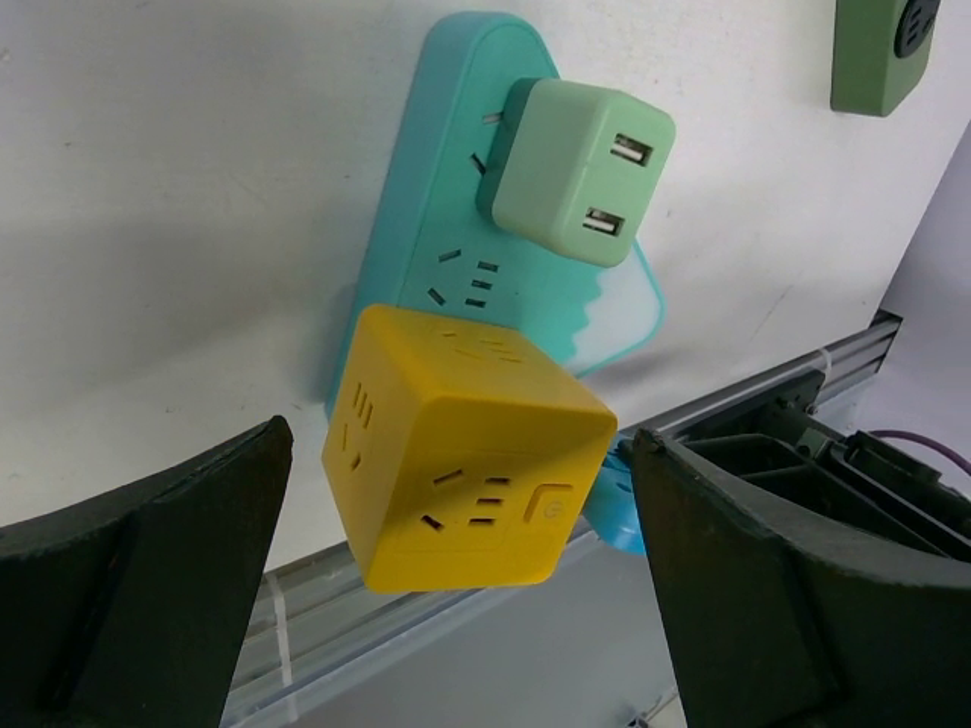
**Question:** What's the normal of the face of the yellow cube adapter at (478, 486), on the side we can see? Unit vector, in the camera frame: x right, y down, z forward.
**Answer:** x=0.37, y=0.42, z=-0.83

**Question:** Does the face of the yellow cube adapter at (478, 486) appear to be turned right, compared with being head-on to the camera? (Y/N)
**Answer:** Y

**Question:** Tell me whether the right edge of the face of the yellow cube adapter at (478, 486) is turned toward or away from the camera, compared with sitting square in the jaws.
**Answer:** away

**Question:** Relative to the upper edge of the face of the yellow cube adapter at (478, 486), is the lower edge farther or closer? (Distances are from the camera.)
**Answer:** farther

